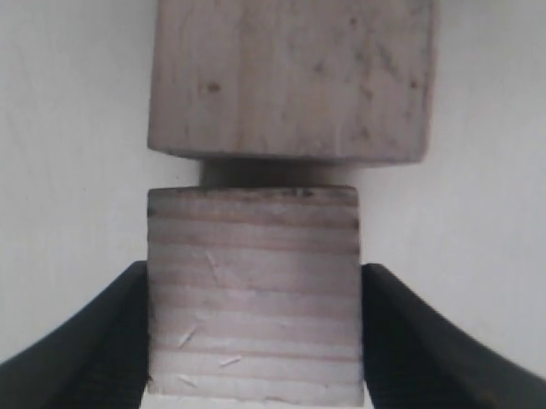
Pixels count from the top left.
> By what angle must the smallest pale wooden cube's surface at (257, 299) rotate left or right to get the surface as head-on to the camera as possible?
Turn it 4 degrees right.
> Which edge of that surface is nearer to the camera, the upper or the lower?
Upper.
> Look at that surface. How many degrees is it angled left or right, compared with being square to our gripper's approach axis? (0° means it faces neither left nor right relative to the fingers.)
5 degrees left.
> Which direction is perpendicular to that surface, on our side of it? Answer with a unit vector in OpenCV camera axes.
(-0.03, 0.08, -1.00)
